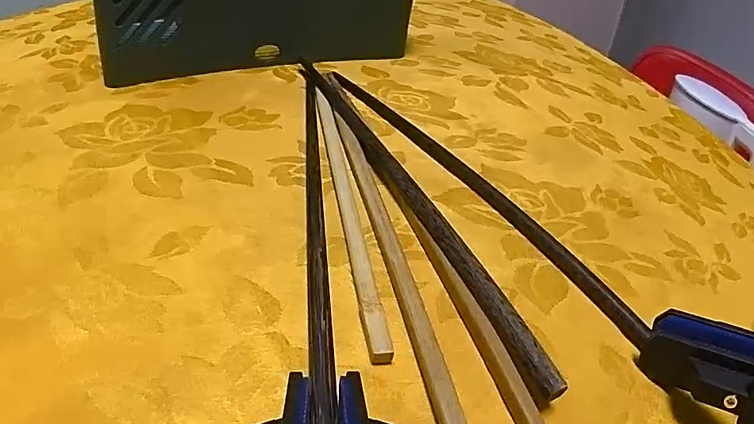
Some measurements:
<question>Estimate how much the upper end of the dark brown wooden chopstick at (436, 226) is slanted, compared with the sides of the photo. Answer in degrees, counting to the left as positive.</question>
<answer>37</answer>
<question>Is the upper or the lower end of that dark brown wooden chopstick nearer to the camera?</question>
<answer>The lower end</answer>
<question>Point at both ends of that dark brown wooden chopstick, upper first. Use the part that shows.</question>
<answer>(303, 64) and (557, 397)</answer>
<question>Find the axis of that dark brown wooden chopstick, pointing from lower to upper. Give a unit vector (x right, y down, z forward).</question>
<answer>(-0.40, -0.60, 0.69)</answer>
